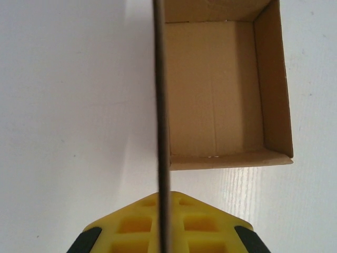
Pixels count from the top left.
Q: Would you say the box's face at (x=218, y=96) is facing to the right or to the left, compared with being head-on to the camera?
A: Right.
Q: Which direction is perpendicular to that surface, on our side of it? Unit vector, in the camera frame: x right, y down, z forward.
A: (0.10, -0.01, -0.99)
